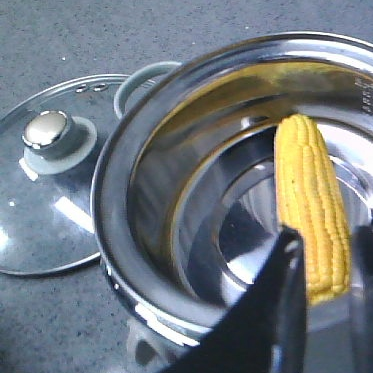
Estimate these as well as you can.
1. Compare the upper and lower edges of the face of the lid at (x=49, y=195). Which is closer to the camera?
the lower edge
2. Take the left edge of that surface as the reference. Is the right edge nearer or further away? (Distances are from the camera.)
nearer
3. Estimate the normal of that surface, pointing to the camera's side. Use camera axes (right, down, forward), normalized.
x=-0.29, y=-0.53, z=-0.79
